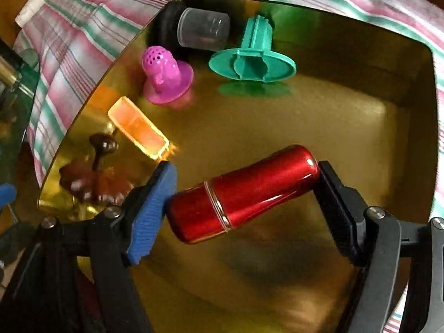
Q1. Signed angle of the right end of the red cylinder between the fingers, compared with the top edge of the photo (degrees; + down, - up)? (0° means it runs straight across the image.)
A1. -25

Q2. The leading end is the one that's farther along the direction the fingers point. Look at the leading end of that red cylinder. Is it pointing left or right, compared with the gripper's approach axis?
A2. right

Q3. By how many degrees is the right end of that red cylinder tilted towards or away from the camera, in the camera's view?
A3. away from the camera by 5 deg

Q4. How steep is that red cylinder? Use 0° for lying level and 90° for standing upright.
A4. 9 deg

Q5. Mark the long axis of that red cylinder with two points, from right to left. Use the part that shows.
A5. (314,159) and (170,225)

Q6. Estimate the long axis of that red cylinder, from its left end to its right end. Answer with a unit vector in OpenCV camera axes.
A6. [0.91, -0.41, 0.04]

